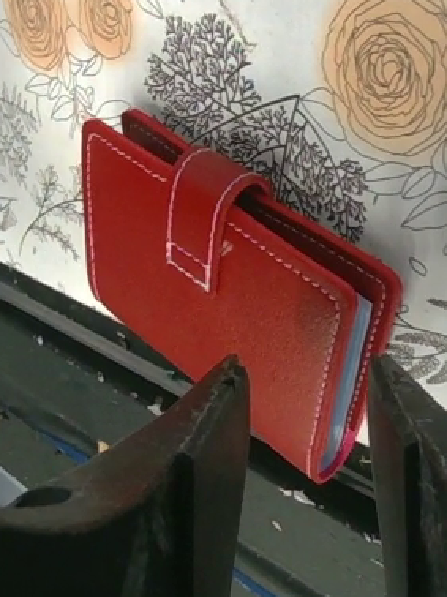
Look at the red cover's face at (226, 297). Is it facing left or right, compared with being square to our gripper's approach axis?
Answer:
left
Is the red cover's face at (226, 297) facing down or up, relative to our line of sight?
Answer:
down
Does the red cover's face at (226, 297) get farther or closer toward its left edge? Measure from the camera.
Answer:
farther
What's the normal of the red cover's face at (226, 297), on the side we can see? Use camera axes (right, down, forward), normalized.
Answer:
x=-0.73, y=0.38, z=-0.57
